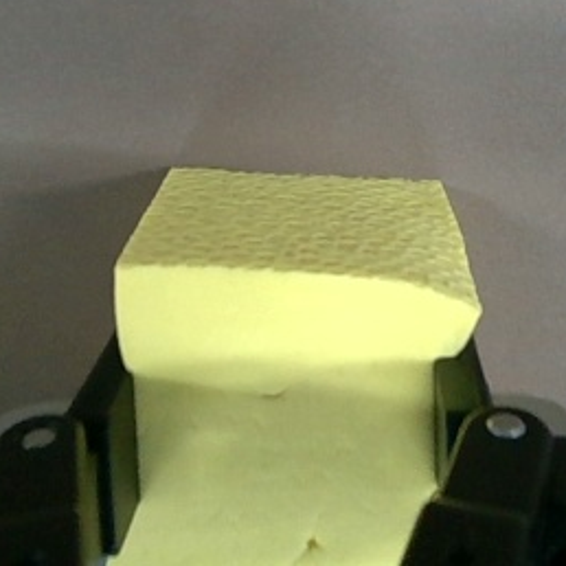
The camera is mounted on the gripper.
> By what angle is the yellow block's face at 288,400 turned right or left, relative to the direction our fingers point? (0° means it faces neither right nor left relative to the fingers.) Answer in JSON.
{"direction": "none", "degrees": 0}
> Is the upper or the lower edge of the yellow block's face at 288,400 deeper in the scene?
Lower.
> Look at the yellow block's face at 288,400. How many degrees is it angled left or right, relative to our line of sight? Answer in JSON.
{"direction": "left", "degrees": 4}
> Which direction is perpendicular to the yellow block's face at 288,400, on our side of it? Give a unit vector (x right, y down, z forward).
[-0.07, 0.30, -0.95]
